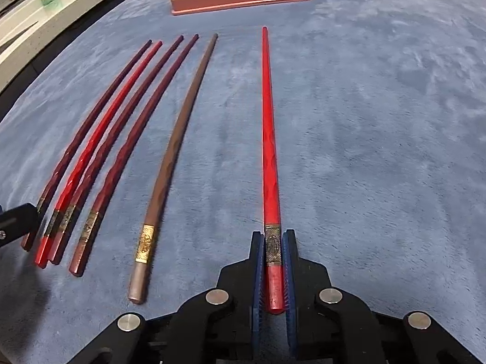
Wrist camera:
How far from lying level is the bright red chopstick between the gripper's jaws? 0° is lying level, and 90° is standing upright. 0 deg.
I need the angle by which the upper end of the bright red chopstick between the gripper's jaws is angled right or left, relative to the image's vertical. 2 deg left.
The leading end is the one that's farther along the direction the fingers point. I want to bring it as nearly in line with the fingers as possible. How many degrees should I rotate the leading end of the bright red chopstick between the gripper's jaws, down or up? Turn it 38 deg down.
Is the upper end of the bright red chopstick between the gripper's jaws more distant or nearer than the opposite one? More distant.
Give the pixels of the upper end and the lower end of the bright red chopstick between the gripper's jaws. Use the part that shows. <264, 26> and <276, 314>
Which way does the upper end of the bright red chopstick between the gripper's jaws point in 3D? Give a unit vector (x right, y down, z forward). x=0.02, y=-0.82, z=0.57
